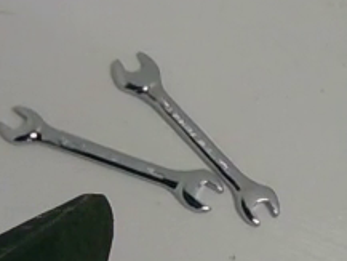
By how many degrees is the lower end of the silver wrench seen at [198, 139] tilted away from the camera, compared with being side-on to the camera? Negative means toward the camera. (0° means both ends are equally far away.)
-11
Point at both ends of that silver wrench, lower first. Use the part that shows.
[273, 219] and [120, 56]
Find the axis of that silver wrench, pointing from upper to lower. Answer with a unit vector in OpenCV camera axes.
[0.66, 0.72, -0.21]
